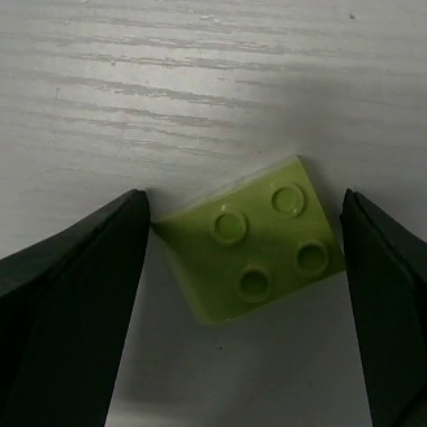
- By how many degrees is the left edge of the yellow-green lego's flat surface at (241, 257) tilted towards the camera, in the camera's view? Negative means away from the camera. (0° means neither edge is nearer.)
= -6
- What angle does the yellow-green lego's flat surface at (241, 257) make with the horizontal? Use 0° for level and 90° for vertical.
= 6°
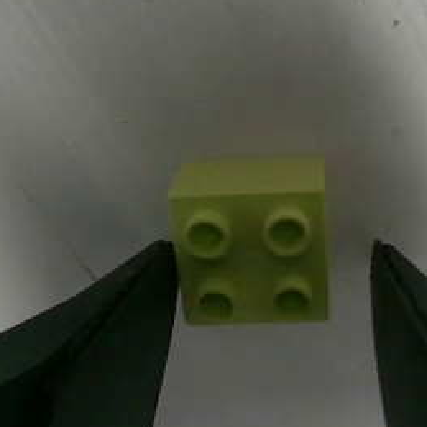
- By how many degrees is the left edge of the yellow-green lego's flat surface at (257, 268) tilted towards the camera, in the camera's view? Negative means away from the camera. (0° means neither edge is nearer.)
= -7
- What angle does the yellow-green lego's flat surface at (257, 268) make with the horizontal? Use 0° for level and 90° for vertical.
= 4°
